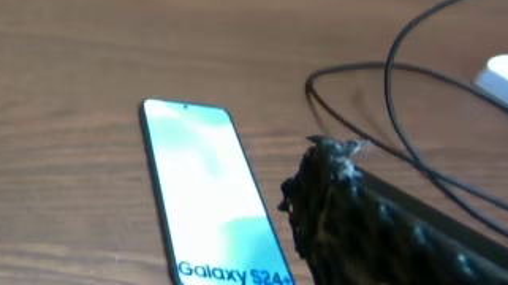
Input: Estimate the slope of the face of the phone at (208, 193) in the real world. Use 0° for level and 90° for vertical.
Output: 1°
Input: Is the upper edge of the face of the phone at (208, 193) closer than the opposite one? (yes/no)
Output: No
